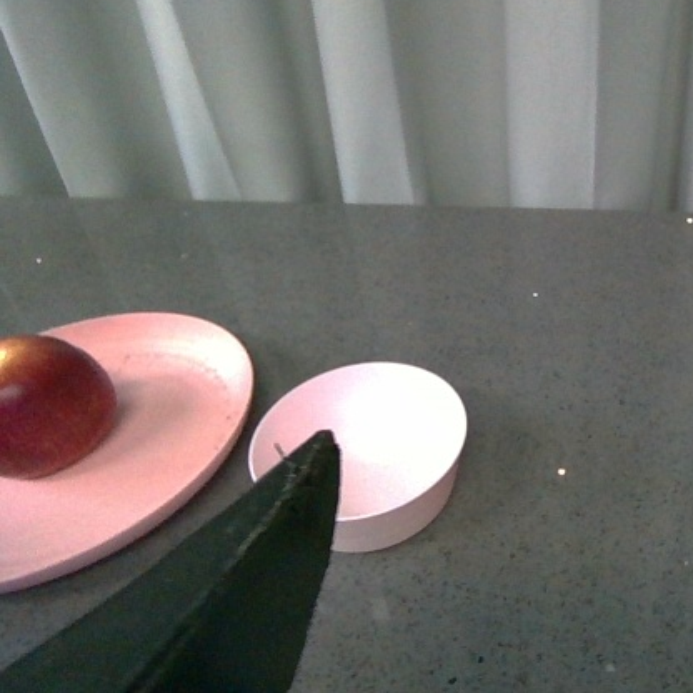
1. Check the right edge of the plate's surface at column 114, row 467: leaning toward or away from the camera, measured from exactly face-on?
Toward
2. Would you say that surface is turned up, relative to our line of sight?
Yep
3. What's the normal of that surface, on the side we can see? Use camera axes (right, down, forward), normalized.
(-0.17, -0.80, -0.57)
